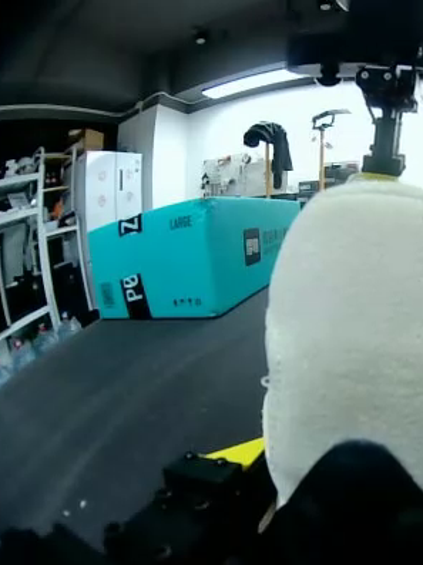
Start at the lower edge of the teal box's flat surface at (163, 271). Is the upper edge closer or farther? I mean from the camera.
Closer.
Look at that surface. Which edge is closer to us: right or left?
The right edge.
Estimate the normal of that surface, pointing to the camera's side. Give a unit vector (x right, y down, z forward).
[-0.52, 0.25, -0.82]
